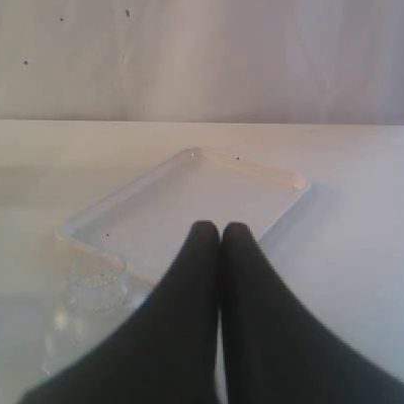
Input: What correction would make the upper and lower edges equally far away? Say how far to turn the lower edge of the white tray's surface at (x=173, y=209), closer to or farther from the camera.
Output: Turn it 59 degrees farther from the camera.
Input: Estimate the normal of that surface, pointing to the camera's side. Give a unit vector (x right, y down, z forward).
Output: x=-0.03, y=-0.86, z=-0.51
